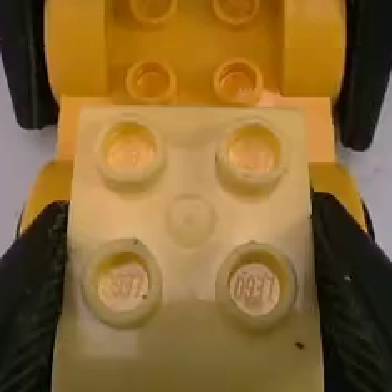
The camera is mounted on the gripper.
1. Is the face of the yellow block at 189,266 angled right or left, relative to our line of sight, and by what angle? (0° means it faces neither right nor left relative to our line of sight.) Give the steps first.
Normal (right, down, forward): [0.01, -0.22, -0.98]
Result: 0°
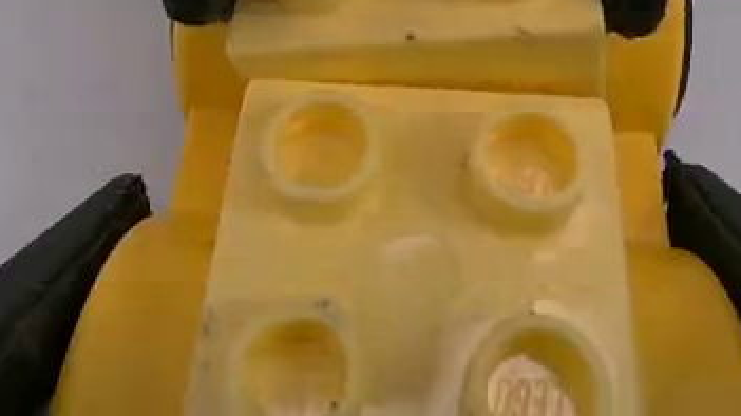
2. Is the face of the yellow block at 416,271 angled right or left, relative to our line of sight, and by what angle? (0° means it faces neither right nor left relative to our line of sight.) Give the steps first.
Normal (right, down, forward): [-0.05, -0.32, -0.95]
Result: 0°
